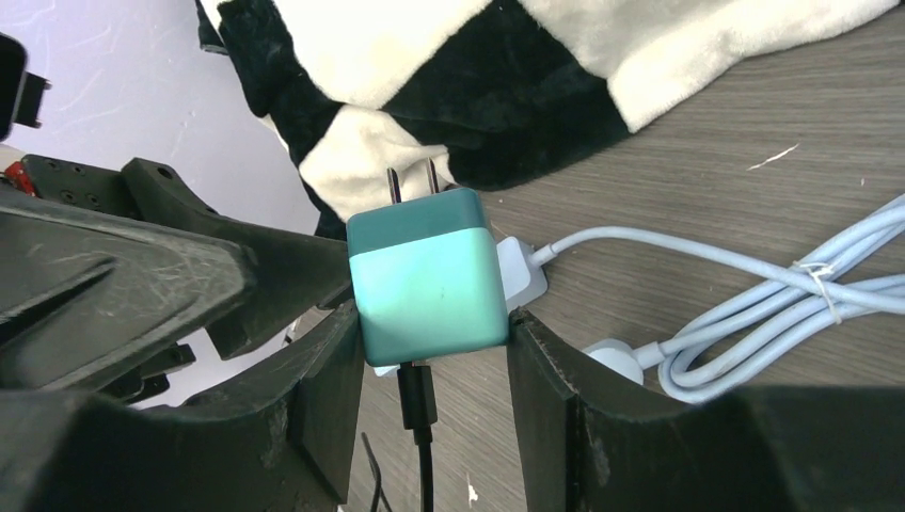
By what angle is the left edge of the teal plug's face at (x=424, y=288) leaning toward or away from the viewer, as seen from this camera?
Away by 14 degrees
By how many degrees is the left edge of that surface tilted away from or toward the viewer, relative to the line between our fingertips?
Away by 11 degrees
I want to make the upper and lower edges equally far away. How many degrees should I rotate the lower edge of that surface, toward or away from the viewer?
Turn it away from the viewer by 4 degrees
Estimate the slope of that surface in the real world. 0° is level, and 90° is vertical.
33 degrees
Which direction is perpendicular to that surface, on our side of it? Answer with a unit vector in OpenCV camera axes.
x=-0.18, y=-0.14, z=-0.97
